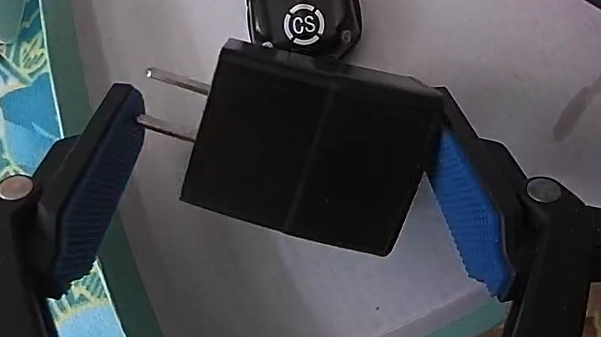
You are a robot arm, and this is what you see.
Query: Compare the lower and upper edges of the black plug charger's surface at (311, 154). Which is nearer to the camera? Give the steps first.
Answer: Normal (right, down, forward): [0.01, 0.31, -0.95]
Result: the upper edge
